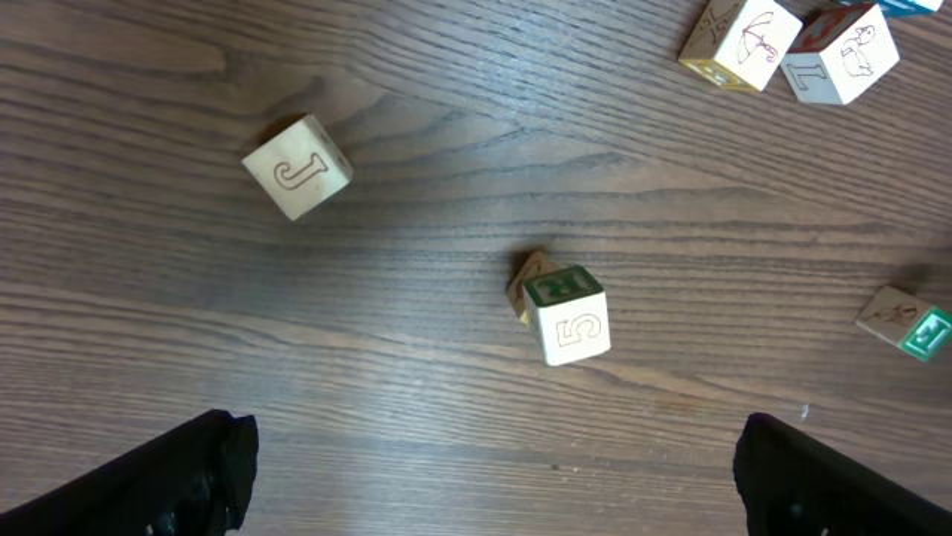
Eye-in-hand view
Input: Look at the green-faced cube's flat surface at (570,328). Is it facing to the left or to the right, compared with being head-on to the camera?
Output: To the right
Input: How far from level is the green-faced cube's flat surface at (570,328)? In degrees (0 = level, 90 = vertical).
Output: 2°
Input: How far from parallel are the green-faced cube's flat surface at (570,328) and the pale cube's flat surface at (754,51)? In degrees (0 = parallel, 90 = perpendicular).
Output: 3°
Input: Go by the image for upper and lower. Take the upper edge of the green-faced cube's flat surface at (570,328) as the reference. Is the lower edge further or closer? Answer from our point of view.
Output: Further
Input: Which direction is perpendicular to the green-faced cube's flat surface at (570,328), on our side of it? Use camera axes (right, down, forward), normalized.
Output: [0.15, 0.36, -0.92]
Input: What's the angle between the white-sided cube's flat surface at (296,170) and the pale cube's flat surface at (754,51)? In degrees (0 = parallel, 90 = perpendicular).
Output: 2°
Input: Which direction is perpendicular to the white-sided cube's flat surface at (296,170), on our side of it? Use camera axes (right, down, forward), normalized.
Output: [0.16, 0.37, -0.91]
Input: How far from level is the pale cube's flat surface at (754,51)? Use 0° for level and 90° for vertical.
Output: 2°
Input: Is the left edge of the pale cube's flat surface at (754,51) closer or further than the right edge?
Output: Closer
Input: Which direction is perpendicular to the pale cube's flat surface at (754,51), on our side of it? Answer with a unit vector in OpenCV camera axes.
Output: [0.14, 0.40, -0.90]
